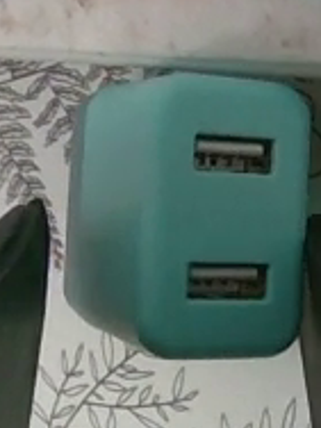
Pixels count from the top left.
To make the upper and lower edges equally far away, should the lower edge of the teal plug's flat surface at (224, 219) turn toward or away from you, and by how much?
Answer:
turn it 7 degrees toward me
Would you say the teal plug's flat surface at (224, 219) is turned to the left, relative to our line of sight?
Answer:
no
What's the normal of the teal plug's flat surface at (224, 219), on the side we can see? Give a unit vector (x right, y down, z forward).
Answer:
x=0.27, y=0.11, z=-0.96
